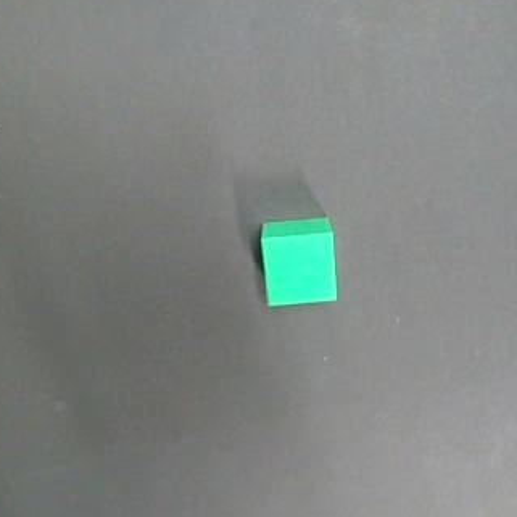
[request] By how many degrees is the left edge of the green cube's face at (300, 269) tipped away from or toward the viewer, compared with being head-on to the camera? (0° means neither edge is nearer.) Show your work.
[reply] Normal (right, down, forward): [-0.08, 0.25, -0.97]
Result: 1° away from the viewer.
